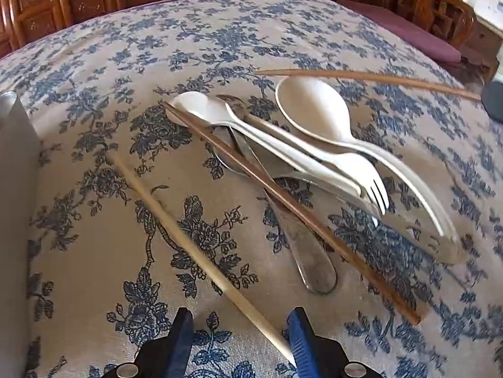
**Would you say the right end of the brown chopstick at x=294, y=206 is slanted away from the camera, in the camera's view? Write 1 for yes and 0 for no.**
0

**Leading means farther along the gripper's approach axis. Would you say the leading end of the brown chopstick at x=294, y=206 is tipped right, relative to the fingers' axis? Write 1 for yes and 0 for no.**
0

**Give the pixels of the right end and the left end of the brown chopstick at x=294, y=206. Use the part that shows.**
x=418, y=324 and x=161, y=100

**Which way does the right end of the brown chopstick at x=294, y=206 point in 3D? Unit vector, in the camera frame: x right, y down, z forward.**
(0.70, 0.60, -0.39)

